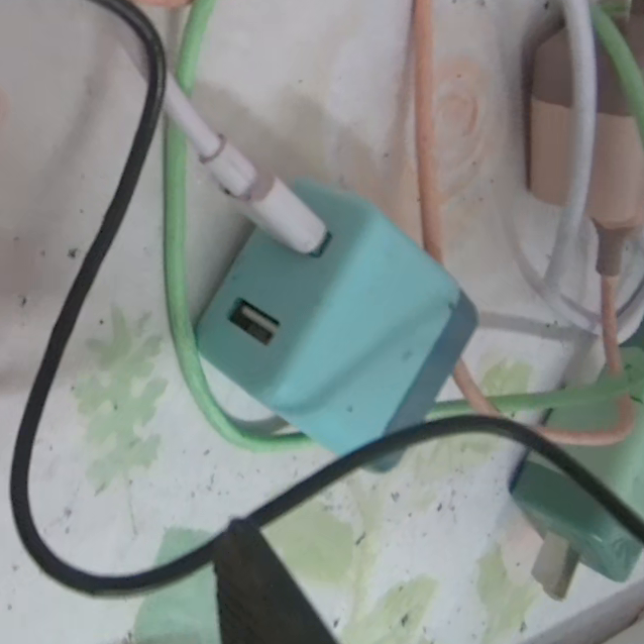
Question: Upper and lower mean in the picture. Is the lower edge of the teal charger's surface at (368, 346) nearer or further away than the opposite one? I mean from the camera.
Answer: Further away

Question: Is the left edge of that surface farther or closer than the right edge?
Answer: Closer

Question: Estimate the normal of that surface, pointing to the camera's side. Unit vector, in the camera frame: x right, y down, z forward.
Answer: (0.68, 0.35, -0.65)

